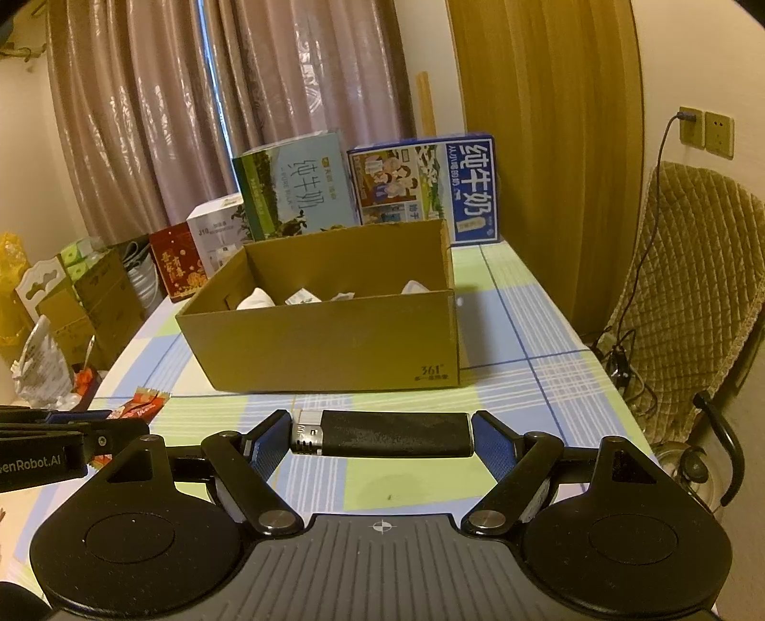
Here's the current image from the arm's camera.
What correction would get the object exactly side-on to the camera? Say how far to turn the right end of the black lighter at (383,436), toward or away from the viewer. Turn it 1 degree toward the viewer
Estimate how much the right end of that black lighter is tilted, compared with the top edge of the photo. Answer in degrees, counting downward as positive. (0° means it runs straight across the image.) 2
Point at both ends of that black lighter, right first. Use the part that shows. (473,437) and (293,431)
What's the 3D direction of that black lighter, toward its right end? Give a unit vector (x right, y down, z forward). (1.00, 0.04, 0.00)
